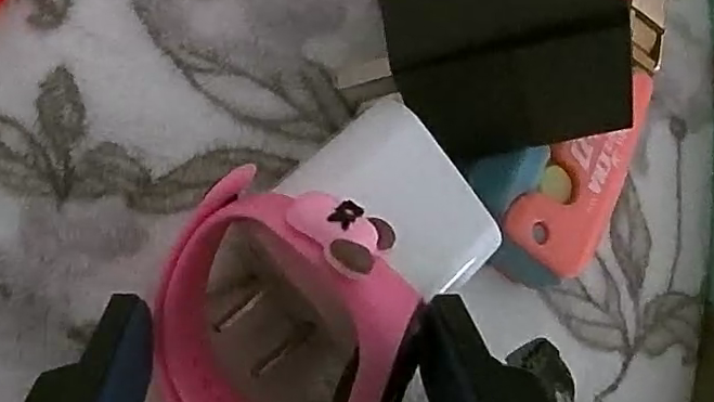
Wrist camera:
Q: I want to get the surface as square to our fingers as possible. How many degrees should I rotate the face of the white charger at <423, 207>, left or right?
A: Turn it left by 18 degrees.
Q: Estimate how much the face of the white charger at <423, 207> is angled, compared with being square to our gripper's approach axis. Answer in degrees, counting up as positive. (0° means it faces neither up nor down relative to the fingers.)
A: 28
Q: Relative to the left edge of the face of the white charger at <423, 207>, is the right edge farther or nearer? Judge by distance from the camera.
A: Farther.
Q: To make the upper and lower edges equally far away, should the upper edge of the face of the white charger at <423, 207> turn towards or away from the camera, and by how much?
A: Turn it towards the camera by 8 degrees.
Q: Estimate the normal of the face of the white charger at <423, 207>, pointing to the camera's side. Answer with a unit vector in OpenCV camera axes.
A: [0.40, -0.13, -0.91]
